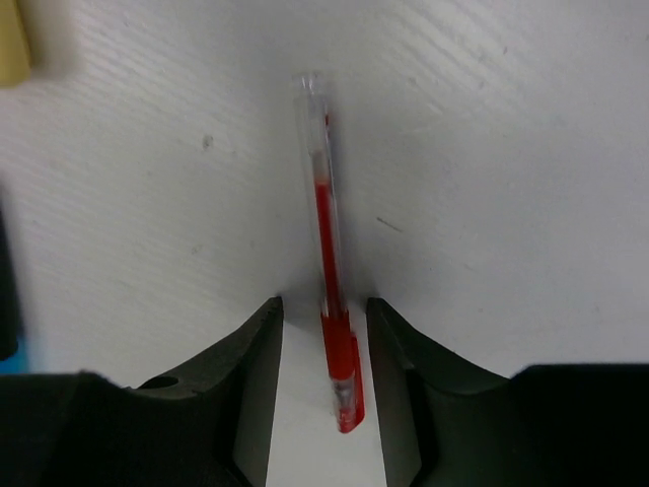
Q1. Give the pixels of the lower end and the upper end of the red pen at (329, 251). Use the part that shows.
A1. (351, 432) and (307, 73)

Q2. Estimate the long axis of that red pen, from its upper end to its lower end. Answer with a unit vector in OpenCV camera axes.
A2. (0.11, 0.89, 0.45)

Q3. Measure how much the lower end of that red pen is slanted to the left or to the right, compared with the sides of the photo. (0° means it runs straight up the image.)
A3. 7 degrees right

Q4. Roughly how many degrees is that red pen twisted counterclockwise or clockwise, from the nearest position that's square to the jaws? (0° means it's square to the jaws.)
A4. 6 degrees CCW

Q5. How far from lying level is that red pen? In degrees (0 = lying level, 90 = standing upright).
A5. 3 degrees

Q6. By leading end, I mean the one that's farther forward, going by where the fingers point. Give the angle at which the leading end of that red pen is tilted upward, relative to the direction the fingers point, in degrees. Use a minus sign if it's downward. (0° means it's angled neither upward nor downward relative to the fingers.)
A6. 69

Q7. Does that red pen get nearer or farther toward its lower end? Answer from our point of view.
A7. Farther

